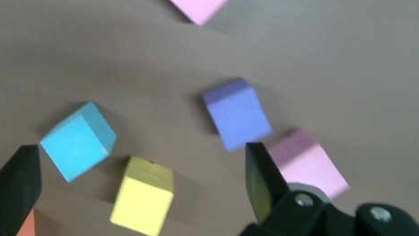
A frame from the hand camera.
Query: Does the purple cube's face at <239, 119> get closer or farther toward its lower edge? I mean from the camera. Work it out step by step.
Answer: Normal (right, down, forward): x=0.11, y=0.31, z=-0.94
Result: farther
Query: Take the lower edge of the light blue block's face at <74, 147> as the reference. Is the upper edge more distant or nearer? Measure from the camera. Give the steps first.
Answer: Normal (right, down, forward): x=0.11, y=0.31, z=-0.94
Result: nearer
